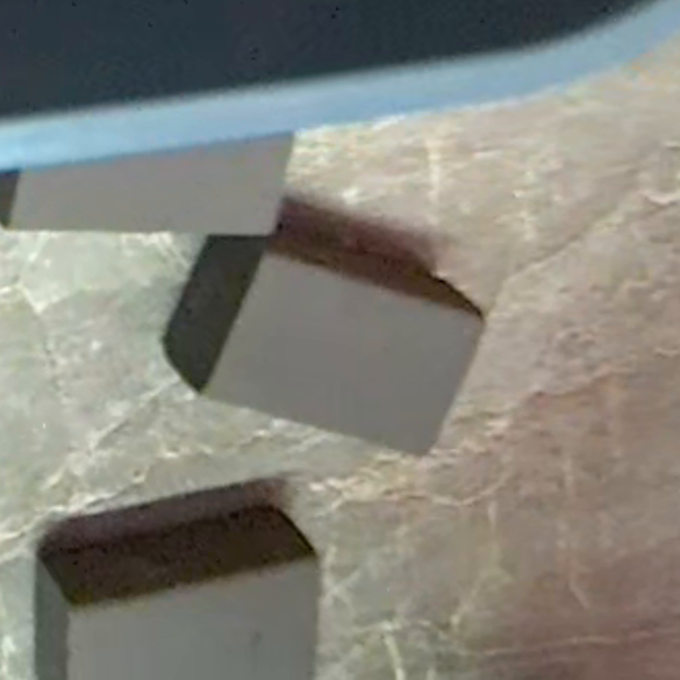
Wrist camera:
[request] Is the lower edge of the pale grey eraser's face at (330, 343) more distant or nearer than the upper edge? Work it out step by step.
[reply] Normal (right, down, forward): x=0.59, y=0.57, z=-0.58
Result: more distant
